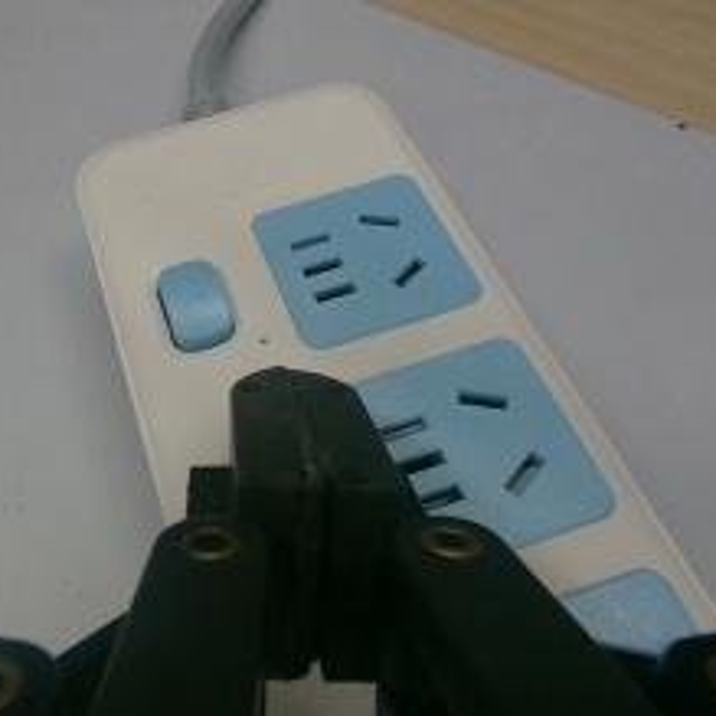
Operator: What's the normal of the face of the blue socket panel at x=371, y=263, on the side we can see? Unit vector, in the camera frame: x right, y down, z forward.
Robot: (0.07, -0.54, -0.84)
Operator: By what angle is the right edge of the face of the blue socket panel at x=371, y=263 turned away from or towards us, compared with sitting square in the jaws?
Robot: Towards by 5 degrees.
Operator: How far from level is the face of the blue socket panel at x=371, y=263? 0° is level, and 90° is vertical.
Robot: 1 degree.
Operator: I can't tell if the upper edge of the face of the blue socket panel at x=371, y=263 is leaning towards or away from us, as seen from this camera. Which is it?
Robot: Away.
